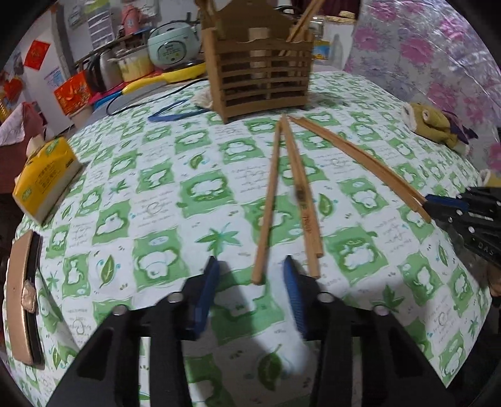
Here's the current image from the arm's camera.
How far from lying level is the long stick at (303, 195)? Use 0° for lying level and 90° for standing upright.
1 degree.
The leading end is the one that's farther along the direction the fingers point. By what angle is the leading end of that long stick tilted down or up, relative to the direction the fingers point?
Up by 38 degrees.
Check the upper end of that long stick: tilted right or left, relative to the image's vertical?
Left.
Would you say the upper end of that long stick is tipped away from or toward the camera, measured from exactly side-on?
Away from the camera.
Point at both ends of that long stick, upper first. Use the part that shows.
(282, 114) and (317, 278)
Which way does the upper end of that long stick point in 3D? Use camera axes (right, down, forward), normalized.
x=0.01, y=-0.77, z=0.63
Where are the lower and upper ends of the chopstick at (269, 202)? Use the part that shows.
(256, 284) and (279, 121)
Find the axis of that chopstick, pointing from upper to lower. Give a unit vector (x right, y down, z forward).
x=-0.17, y=0.77, z=-0.62
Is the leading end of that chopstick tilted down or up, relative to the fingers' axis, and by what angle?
Up by 39 degrees.
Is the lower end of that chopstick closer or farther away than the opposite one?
Closer.
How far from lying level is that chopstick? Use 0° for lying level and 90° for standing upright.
0 degrees.
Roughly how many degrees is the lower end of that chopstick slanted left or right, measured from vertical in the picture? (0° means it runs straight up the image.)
Left by 8 degrees.
